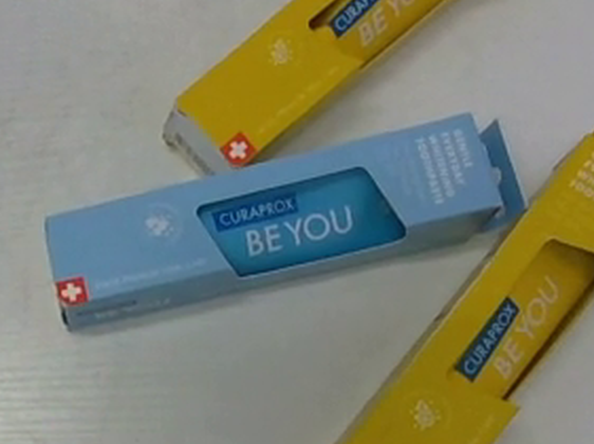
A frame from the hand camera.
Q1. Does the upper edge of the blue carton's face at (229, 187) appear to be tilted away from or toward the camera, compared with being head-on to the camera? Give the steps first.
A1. Normal (right, down, forward): x=0.18, y=-0.33, z=-0.93
Result: Away.

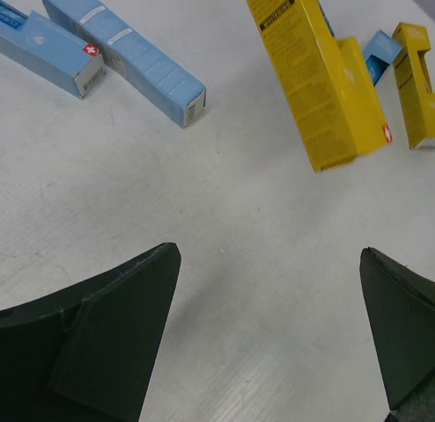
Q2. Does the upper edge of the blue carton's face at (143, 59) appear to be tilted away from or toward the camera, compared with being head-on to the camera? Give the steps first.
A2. Normal (right, down, forward): x=0.11, y=-0.25, z=-0.96
Result: Away.

